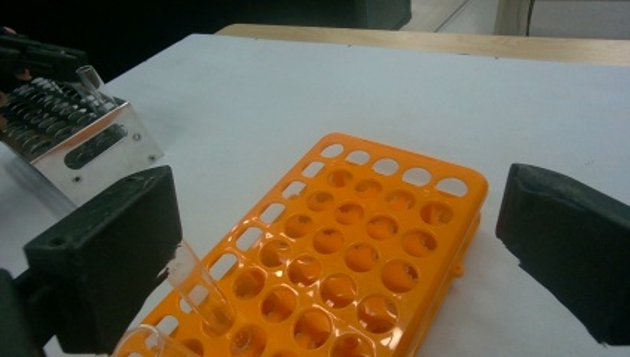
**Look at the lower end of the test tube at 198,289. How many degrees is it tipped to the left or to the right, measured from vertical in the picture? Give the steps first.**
Ends: lower 226,331; upper 171,248
Result: 34 degrees right.

